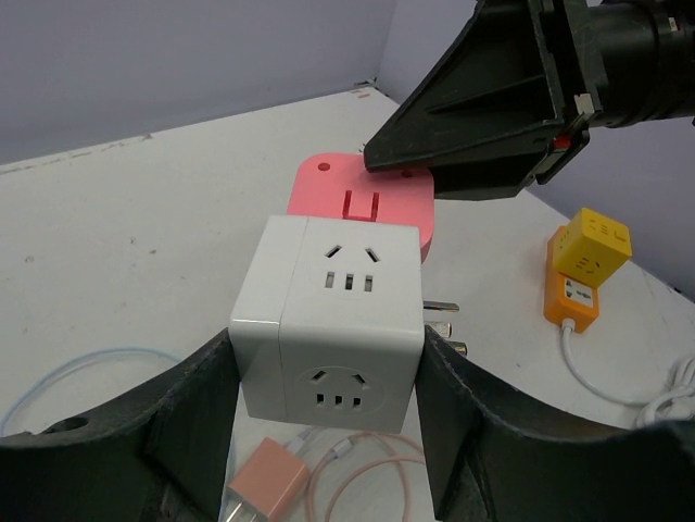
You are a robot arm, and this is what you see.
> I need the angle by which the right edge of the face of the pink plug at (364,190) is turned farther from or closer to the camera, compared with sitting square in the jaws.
0 degrees
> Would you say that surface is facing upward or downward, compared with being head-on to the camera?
up
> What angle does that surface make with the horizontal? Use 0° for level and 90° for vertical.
14 degrees
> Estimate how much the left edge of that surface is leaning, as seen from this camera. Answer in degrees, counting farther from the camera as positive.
-3
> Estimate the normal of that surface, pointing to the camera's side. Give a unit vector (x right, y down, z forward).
[0.00, -0.58, -0.81]
